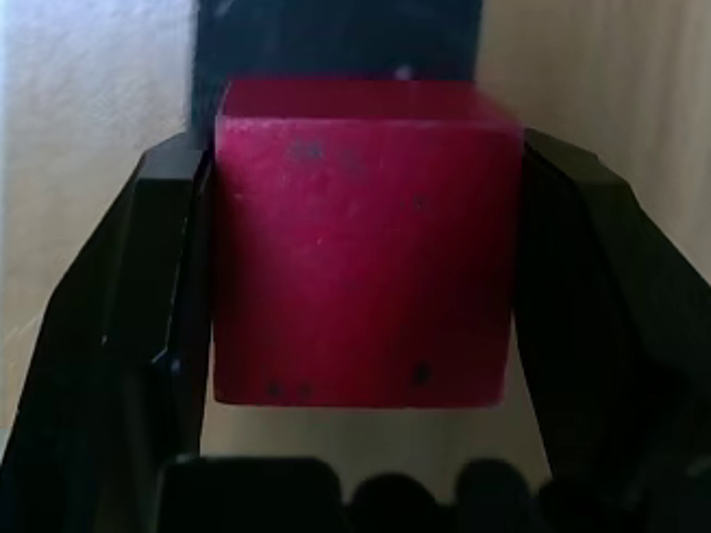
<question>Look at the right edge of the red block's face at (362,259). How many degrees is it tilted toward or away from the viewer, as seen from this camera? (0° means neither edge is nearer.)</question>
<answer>7° away</answer>
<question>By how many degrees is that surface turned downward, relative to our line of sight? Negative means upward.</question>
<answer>20</answer>
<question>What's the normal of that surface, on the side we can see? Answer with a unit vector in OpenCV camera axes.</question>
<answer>x=0.10, y=0.35, z=-0.93</answer>
